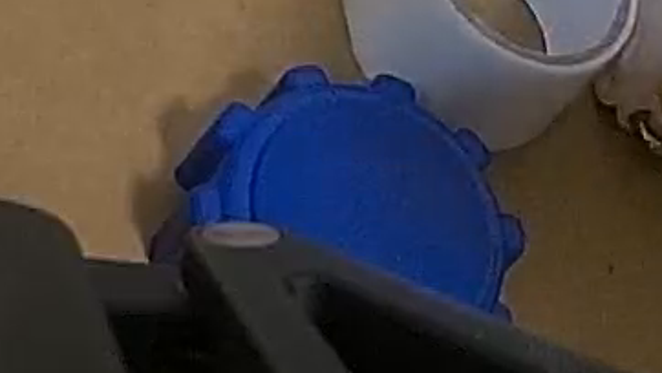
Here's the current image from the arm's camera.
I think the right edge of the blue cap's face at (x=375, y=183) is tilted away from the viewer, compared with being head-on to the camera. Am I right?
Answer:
yes
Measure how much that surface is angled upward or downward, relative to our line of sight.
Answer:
upward by 31°
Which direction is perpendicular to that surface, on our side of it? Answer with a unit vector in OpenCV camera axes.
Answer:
x=0.35, y=-0.48, z=-0.81
